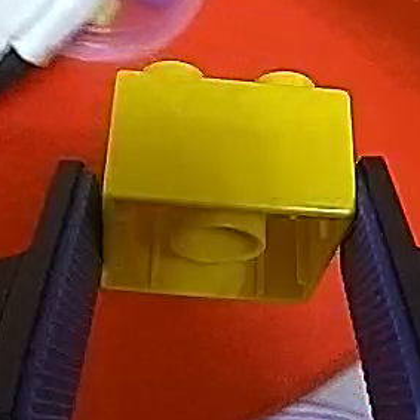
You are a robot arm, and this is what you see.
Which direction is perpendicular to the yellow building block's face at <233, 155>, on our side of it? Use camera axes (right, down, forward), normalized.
[0.12, -0.35, -0.93]
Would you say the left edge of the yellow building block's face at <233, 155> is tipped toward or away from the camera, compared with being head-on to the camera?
Toward the camera
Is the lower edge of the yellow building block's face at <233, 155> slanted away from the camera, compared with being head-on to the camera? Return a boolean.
False
